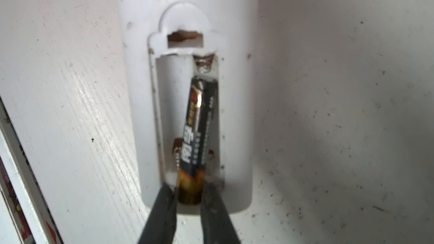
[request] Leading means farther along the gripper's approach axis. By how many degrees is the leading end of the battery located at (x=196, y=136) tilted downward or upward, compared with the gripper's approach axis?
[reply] 70 degrees up
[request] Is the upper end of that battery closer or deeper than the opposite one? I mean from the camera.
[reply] Closer
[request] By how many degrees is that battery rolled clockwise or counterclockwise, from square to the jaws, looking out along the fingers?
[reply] 8 degrees CW
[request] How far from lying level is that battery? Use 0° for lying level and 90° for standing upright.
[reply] 18 degrees
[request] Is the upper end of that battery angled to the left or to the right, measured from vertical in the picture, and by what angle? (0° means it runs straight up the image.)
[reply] 8 degrees right
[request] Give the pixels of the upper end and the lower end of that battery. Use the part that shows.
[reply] (x=204, y=77) and (x=187, y=204)
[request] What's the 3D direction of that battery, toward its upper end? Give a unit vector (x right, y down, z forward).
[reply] (0.16, -0.93, -0.34)
